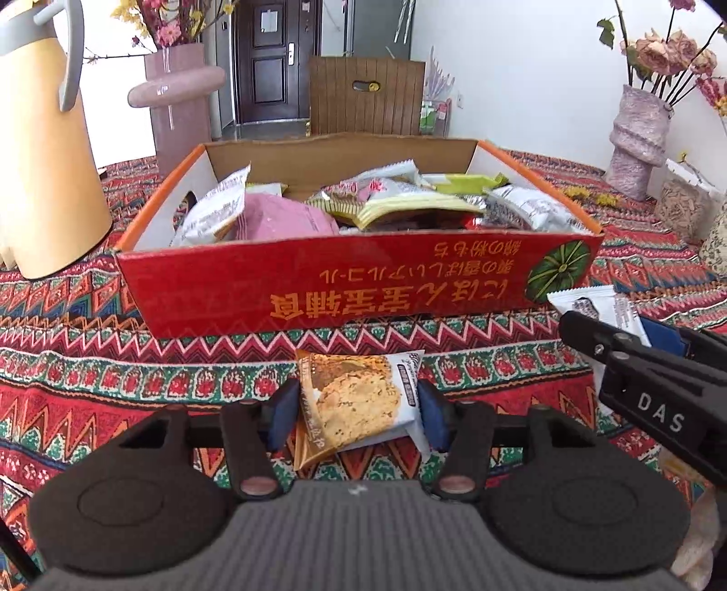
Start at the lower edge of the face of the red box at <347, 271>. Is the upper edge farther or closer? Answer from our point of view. Closer
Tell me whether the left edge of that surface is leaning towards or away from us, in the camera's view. Towards
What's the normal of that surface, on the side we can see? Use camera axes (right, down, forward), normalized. x=0.17, y=0.68, z=-0.71
